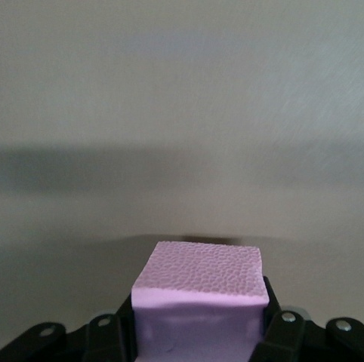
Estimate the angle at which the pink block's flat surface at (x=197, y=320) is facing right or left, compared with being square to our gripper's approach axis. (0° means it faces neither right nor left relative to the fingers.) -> 0 deg.
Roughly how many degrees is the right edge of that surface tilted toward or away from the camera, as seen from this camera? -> 5 deg toward the camera.
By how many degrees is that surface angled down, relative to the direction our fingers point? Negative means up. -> 1
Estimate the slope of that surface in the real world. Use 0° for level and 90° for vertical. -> 3 deg.
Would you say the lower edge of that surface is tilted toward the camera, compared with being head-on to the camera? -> No.
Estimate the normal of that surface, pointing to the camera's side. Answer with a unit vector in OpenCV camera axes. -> x=-0.14, y=0.13, z=-0.98
